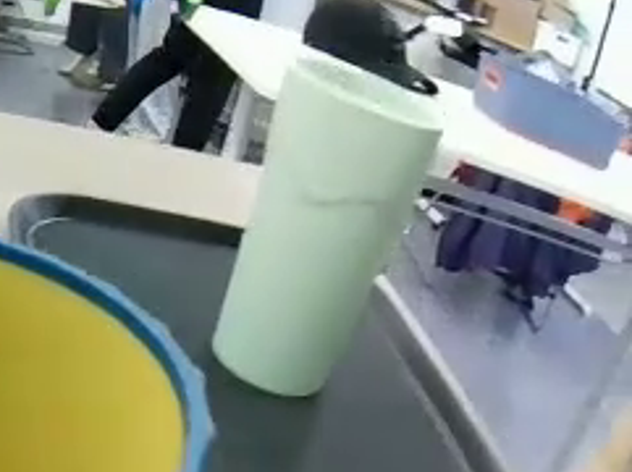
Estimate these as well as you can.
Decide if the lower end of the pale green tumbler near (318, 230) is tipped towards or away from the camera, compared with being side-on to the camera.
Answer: Away.
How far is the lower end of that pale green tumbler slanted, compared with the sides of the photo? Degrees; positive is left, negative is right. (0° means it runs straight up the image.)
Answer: 19
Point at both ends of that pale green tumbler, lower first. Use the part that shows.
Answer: (258, 387) and (369, 71)
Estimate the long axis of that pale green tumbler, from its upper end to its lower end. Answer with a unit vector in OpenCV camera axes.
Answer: [-0.33, 0.86, 0.39]
